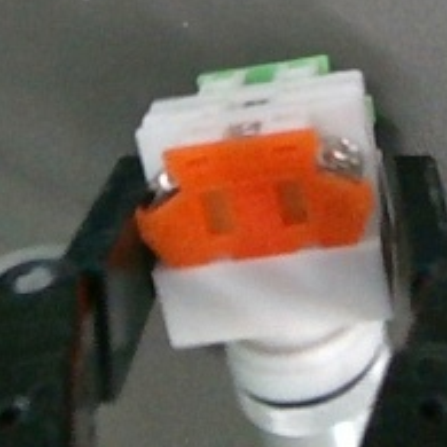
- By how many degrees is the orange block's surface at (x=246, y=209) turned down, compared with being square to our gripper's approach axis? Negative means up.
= 3
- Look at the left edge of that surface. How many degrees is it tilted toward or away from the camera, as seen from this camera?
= 7° away from the camera.
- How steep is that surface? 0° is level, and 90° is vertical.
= 5°.
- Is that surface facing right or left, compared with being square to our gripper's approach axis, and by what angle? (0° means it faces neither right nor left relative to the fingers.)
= 1° left.
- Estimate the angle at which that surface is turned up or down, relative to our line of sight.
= 27° down.
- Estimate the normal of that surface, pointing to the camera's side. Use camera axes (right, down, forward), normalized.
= x=-0.13, y=0.47, z=-0.87
